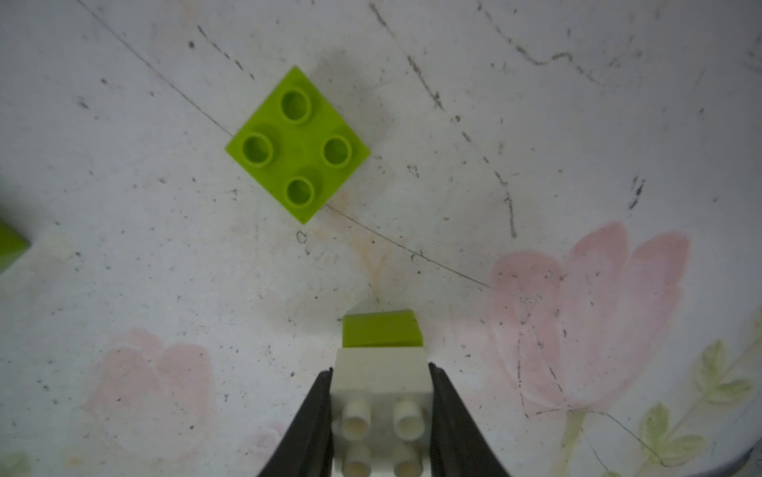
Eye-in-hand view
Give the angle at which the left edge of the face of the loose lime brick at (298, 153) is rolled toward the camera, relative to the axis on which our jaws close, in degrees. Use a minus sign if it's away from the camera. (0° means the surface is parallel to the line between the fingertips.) 7
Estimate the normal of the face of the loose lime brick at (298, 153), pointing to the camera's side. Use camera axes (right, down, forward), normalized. x=0.12, y=0.28, z=-0.95
